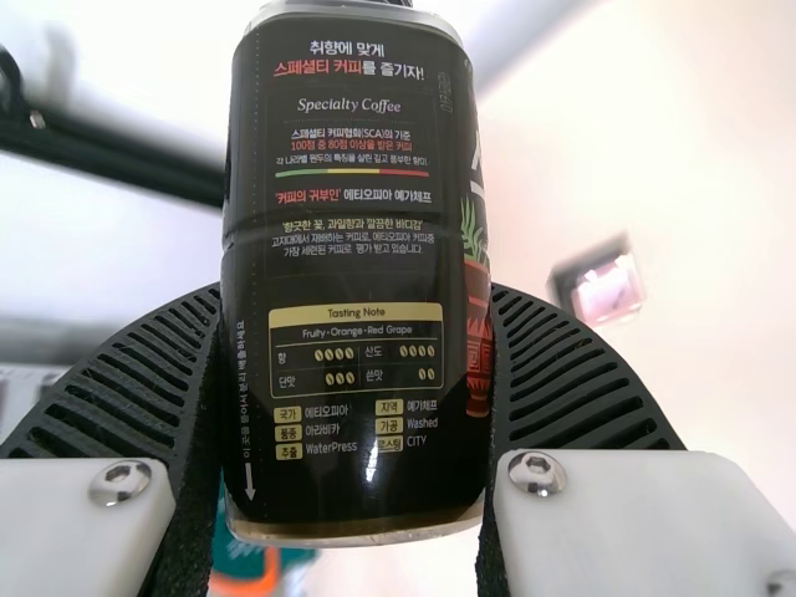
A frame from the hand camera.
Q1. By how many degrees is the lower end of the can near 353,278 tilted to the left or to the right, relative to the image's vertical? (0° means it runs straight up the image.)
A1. To the right by 1 degree

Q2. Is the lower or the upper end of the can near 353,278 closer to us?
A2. The lower end

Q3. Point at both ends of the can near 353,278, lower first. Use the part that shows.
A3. 360,544 and 346,0

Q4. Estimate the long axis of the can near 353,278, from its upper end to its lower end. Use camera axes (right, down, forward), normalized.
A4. [0.04, 0.99, -0.12]

